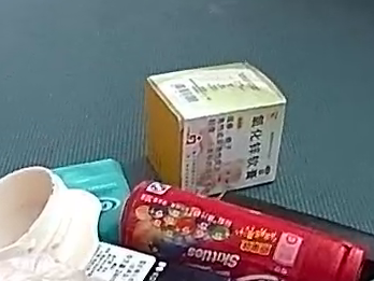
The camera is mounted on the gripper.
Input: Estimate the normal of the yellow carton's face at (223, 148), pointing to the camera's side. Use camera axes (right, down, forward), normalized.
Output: x=0.39, y=0.48, z=-0.78
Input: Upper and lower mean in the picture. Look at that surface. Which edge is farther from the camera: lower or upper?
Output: Lower.
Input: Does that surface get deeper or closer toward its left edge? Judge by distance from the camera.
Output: Closer.
